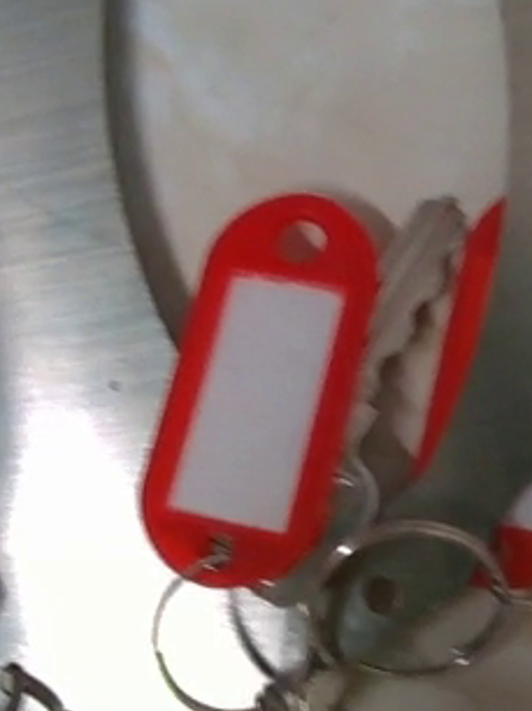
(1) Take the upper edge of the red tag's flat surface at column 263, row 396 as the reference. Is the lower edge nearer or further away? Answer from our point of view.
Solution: nearer
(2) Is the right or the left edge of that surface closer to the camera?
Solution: right
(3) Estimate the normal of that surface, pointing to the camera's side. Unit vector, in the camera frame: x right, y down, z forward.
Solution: (-0.27, -0.32, -0.91)
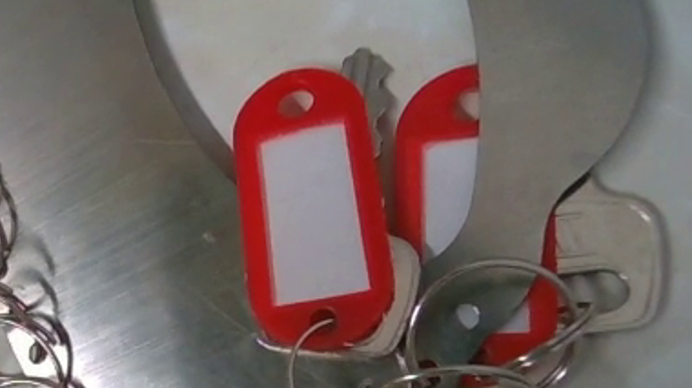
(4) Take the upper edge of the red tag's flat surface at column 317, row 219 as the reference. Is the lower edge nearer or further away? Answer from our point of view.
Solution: nearer
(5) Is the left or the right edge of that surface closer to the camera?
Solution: right
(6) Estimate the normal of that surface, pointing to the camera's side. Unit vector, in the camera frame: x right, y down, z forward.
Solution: (-0.16, -0.36, -0.92)
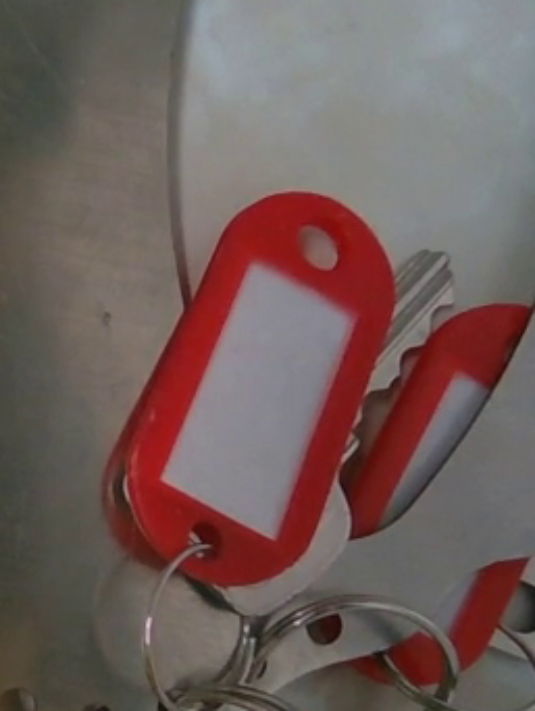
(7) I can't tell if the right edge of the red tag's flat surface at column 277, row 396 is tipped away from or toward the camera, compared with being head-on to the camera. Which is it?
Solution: away
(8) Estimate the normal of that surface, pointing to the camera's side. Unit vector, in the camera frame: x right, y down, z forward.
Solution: (0.43, -0.24, -0.87)
